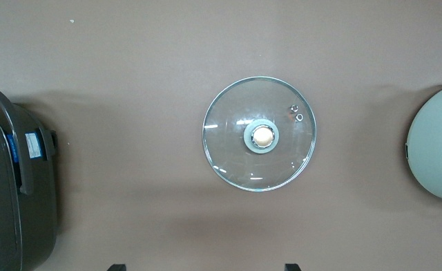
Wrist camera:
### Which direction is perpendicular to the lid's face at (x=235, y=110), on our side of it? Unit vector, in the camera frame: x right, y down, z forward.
x=-0.01, y=0.04, z=-1.00

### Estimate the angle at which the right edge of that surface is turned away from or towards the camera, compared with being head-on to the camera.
3 deg away from the camera

